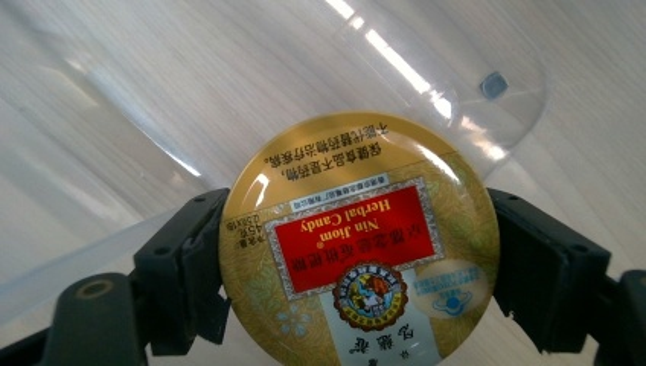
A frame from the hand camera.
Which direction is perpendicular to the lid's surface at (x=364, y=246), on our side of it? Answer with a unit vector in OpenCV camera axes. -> (-0.01, 0.04, -1.00)
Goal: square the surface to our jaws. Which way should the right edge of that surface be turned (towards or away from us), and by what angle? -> Turn it away from us by 1 degree
